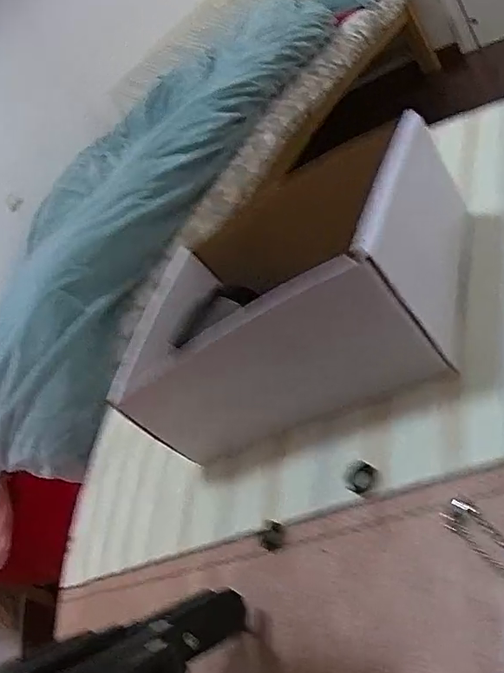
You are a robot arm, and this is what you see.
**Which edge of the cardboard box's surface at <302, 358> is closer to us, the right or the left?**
The right edge

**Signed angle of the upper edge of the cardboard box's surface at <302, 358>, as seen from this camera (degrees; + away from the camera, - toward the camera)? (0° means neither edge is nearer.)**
-51

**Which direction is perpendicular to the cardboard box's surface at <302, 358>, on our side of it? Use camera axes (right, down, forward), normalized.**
[-0.25, 0.74, -0.63]

